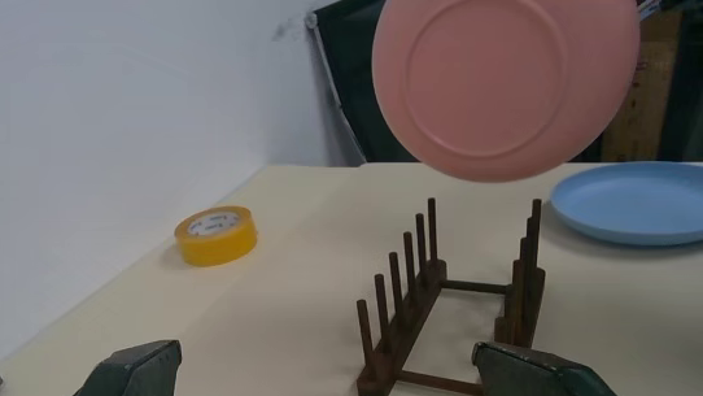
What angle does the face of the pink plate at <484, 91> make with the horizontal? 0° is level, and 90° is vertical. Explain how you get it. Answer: Normal (right, down, forward): (-0.34, 0.30, -0.89)
Up: (-0.14, -0.91, -0.40)
Result: 83°
